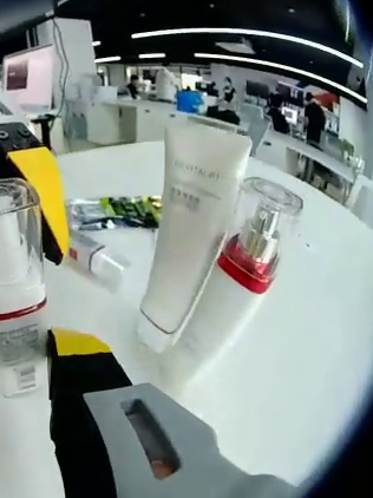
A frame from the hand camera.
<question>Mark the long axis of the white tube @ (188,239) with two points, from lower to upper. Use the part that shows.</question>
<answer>(149,348) and (204,124)</answer>
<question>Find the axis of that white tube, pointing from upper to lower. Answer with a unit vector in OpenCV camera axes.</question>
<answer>(-0.24, 0.86, 0.45)</answer>
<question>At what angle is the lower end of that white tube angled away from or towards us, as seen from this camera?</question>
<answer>31 degrees away</answer>
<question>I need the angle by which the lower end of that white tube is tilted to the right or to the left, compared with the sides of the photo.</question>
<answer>14 degrees left</answer>
